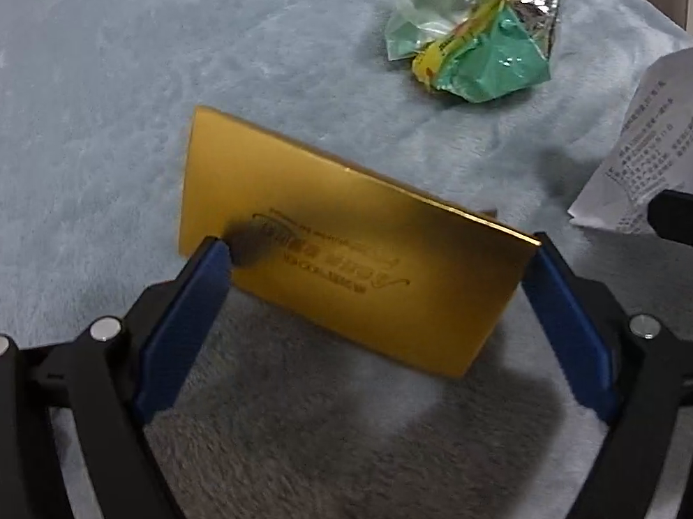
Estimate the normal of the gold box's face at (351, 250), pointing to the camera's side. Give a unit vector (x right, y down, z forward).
(-0.29, 0.45, -0.85)
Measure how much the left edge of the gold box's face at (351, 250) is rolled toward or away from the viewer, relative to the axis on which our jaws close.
14° away from the viewer.
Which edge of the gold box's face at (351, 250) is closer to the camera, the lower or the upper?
The upper edge.
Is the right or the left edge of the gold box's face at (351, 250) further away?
The left edge.
